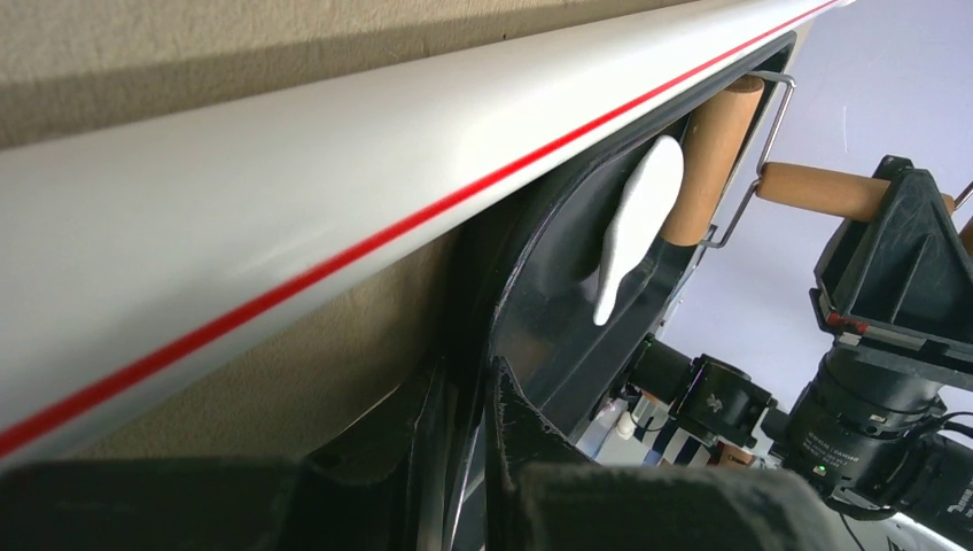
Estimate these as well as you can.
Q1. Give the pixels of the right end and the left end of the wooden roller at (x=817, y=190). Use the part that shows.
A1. (x=880, y=204) and (x=760, y=177)

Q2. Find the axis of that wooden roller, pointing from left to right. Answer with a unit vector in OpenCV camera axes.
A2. (0.91, 0.29, -0.29)

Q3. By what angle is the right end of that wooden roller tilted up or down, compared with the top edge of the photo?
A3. down by 13 degrees

